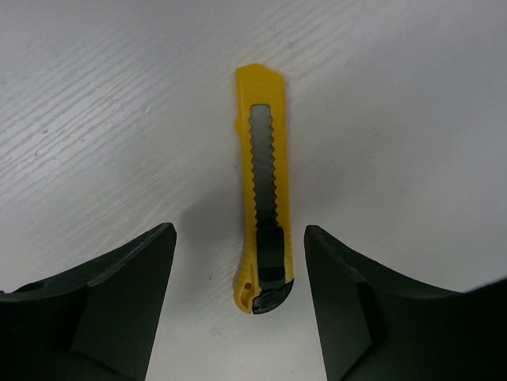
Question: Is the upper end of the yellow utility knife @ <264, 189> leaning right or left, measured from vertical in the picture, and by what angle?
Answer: left by 2 degrees

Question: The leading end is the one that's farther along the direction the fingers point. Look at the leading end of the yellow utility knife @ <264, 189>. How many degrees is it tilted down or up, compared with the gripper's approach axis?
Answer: up by 52 degrees

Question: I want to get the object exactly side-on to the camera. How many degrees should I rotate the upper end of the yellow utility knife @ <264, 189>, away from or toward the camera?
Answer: turn it away from the camera by 13 degrees

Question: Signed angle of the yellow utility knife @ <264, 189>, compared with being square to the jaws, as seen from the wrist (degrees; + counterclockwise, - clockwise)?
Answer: 3

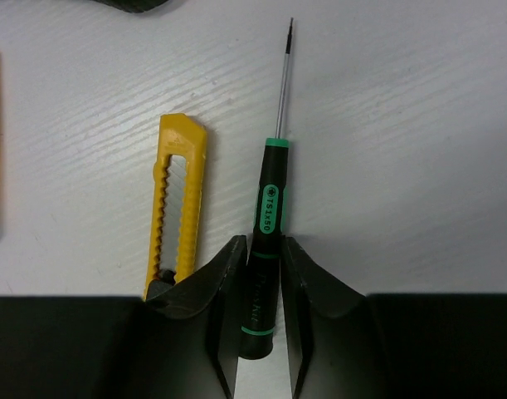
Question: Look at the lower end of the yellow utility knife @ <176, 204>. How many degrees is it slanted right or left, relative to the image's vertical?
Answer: left by 5 degrees

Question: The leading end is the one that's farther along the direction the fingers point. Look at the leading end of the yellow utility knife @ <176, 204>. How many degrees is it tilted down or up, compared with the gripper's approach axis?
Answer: up by 54 degrees

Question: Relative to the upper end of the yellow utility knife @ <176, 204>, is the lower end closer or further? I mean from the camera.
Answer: further

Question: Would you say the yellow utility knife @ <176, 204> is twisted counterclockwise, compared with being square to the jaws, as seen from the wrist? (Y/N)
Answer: N

